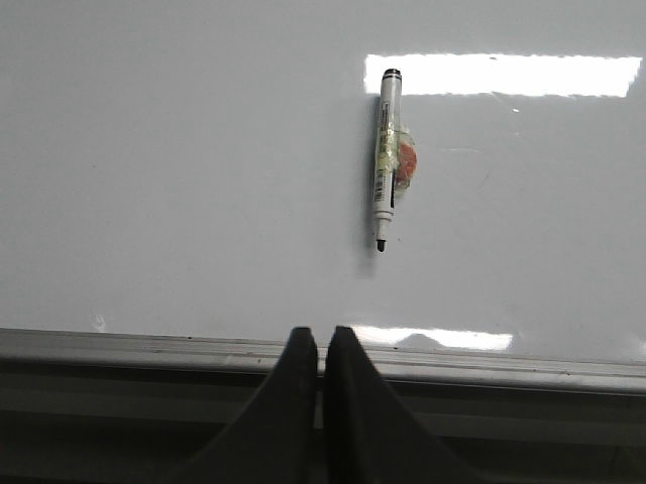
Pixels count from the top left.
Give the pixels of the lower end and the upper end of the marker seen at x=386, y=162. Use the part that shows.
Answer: x=380, y=251 and x=392, y=69
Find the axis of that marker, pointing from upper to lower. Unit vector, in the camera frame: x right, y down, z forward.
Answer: [-0.10, 0.96, -0.26]
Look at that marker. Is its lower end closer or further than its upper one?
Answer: Closer.
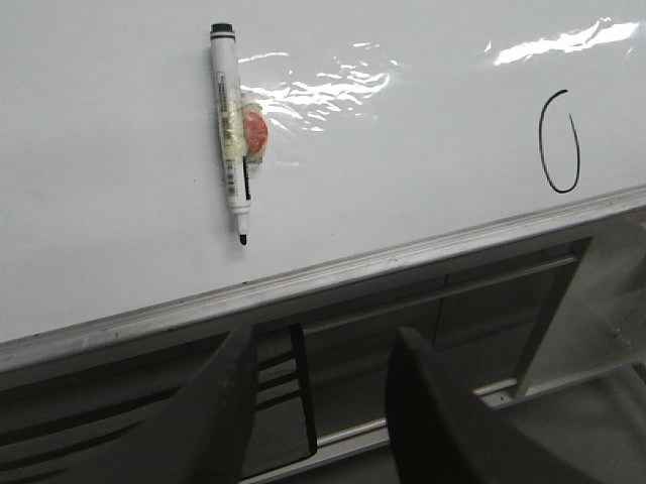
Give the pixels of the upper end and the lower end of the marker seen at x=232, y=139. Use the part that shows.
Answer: x=220, y=23 and x=242, y=244
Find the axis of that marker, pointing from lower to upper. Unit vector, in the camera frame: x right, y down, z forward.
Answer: [-0.06, -0.97, -0.25]
